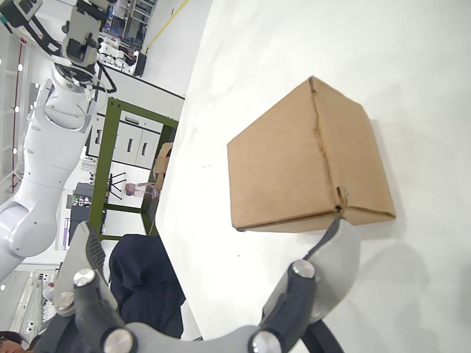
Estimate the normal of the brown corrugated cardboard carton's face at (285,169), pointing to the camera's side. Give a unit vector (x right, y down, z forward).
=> x=-0.77, y=-0.21, z=-0.61
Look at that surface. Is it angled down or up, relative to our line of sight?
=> up
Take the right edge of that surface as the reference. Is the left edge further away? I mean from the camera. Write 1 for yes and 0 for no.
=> 1
